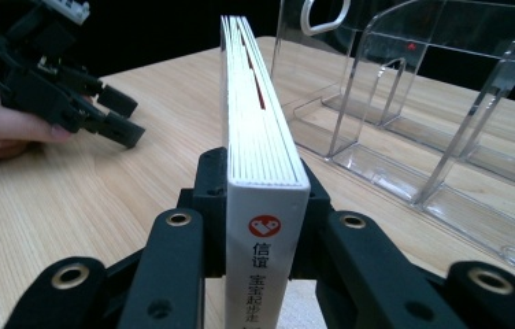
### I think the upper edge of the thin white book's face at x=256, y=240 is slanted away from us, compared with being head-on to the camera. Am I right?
No

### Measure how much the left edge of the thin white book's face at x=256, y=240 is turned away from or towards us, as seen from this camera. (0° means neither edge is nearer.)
Towards by 8 deg

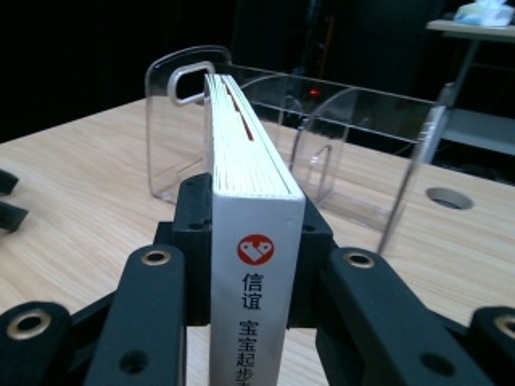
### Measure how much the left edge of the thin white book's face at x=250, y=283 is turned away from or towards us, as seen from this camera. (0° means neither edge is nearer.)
Towards by 8 deg

